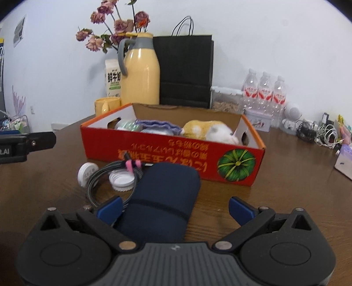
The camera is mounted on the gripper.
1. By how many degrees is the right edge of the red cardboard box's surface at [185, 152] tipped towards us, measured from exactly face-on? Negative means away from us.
11
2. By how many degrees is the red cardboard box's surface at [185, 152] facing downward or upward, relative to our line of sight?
down by 29°
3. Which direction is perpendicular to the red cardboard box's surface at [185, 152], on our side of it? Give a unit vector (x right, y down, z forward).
[-0.22, 0.43, -0.88]
